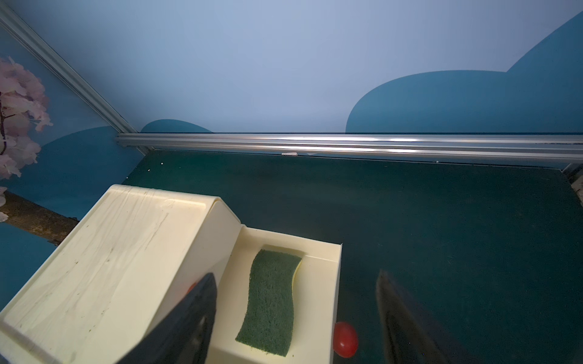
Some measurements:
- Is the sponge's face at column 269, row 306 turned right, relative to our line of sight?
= No
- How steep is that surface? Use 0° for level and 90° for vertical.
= 2°
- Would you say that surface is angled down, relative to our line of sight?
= No
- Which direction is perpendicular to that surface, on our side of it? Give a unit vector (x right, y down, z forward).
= [-0.22, -0.59, -0.78]
